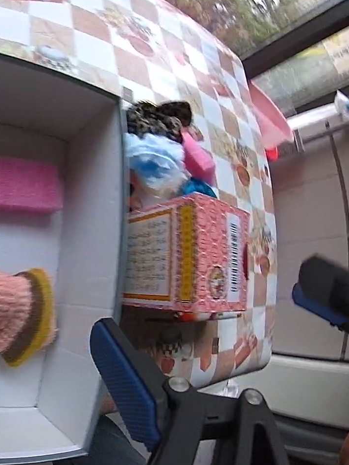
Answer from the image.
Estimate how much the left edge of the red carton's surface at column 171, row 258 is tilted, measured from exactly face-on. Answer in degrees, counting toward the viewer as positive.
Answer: -42
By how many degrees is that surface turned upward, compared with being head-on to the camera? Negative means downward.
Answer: 7
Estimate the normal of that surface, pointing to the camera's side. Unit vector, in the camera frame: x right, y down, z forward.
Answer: (-0.66, -0.13, -0.74)
